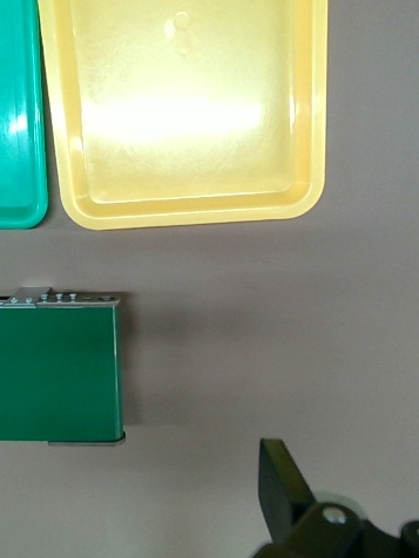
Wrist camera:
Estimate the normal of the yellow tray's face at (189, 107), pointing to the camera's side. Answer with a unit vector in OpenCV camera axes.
[0.07, 0.24, -0.97]
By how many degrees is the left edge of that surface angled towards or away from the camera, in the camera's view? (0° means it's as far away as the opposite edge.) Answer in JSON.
{"direction": "towards", "degrees": 2}
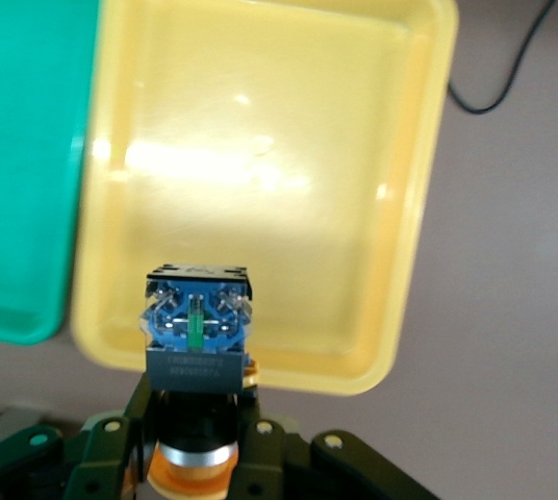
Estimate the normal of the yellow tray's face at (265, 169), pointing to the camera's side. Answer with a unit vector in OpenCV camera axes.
[0.14, 0.12, -0.98]
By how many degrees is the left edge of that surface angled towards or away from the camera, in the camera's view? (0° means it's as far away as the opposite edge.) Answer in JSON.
{"direction": "towards", "degrees": 6}
